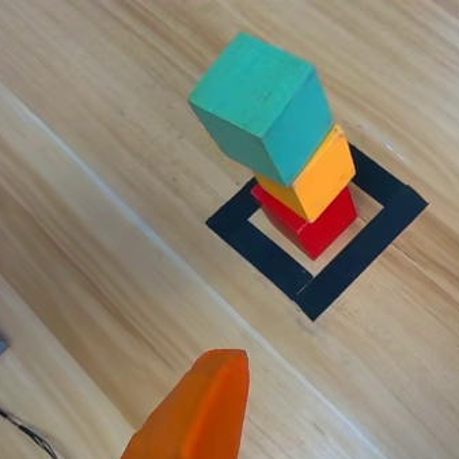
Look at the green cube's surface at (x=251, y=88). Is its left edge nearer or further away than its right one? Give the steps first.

Normal (right, down, forward): (-0.35, -0.42, -0.84)
Result: Further away.

